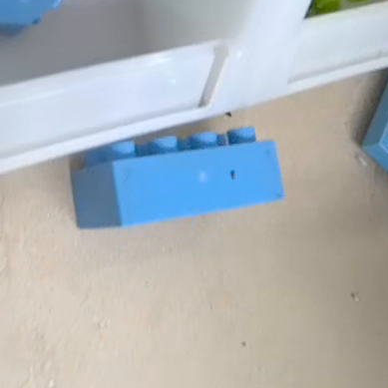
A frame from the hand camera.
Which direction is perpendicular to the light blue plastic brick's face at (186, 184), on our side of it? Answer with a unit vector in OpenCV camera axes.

(0.56, -0.05, -0.83)

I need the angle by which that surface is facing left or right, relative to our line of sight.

Right by 33°

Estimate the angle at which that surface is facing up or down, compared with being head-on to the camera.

Up by 4°

